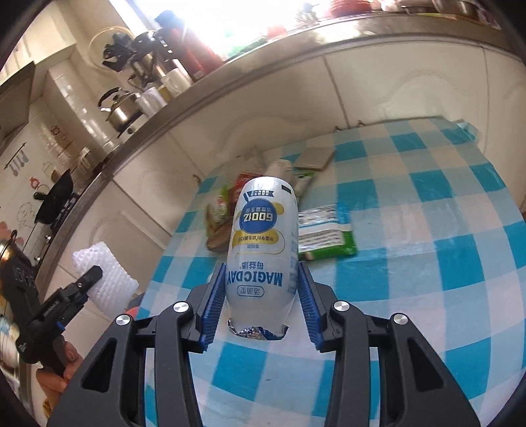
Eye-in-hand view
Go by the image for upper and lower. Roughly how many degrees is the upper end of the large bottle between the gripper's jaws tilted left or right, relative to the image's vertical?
Right by 4 deg

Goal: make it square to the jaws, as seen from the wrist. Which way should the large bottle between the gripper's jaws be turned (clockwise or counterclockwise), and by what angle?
Turn it counterclockwise by 5 deg

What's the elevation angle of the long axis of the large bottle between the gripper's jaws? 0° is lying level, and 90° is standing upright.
22 deg

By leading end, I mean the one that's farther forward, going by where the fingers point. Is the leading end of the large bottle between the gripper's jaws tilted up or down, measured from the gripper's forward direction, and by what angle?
Up by 57 deg

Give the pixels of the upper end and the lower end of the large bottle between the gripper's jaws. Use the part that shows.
column 268, row 176 and column 256, row 338

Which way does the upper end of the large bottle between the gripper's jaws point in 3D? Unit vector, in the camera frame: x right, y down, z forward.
(0.07, -0.94, 0.33)

